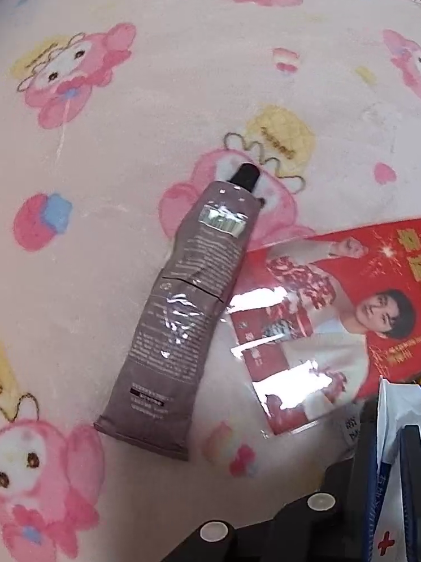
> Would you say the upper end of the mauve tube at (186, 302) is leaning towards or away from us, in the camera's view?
away from us
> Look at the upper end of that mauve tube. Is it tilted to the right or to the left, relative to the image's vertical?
to the right
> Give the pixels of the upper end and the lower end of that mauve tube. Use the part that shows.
(252, 165) and (144, 448)
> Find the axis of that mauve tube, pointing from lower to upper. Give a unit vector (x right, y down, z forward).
x=0.37, y=-0.90, z=0.22
